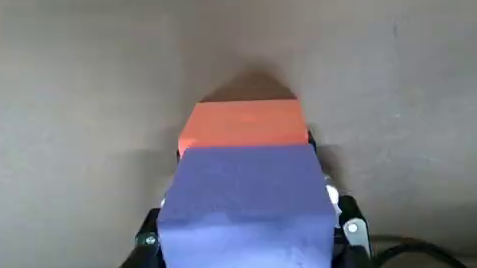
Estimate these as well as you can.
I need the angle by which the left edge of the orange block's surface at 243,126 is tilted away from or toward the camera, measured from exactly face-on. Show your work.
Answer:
Normal (right, down, forward): x=-0.03, y=-0.93, z=-0.37
Result: away from the camera by 4 degrees
